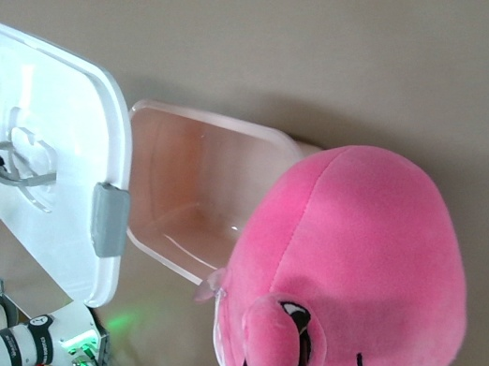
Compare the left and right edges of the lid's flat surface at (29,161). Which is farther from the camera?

Left

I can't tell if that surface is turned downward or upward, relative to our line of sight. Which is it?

Down

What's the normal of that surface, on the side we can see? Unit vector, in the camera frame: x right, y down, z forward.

[-0.58, 0.17, -0.80]

